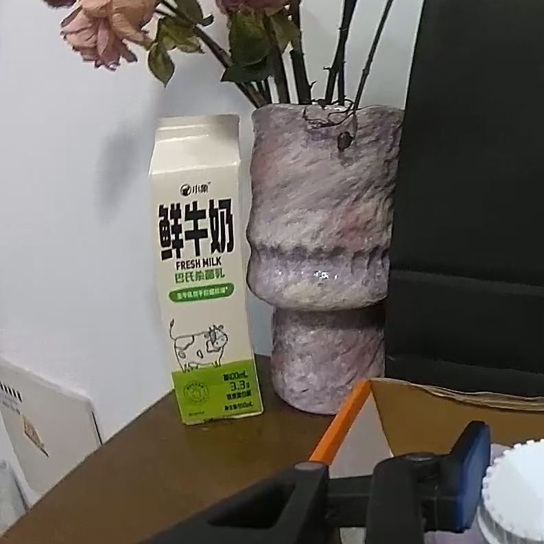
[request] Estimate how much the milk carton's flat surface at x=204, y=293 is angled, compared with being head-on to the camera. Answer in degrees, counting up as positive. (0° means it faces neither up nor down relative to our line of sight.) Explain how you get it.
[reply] Normal (right, down, forward): x=0.10, y=0.23, z=-0.97
Result: -16
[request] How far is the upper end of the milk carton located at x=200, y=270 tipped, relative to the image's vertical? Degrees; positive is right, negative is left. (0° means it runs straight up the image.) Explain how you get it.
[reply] Ends: upper x=198, y=115; lower x=222, y=423
Result: -4
